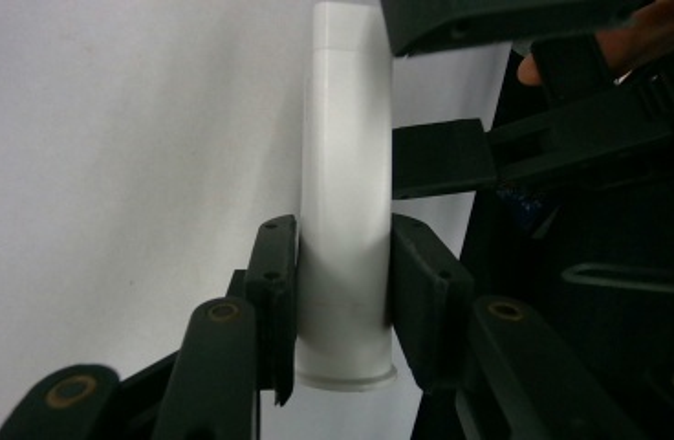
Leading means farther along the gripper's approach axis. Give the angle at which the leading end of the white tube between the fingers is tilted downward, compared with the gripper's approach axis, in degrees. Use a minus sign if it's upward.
-70
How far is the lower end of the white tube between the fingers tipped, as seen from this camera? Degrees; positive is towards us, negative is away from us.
6
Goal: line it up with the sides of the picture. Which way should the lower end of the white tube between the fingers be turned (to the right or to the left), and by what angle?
Turn it to the right by 1°.
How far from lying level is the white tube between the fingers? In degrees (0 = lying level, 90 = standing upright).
1°.
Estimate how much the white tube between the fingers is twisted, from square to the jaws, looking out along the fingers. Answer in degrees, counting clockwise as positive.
2
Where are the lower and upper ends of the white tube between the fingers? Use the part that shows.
(343, 390) and (352, 3)
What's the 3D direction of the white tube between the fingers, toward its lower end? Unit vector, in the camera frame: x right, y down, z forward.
[-0.02, 1.00, -0.04]
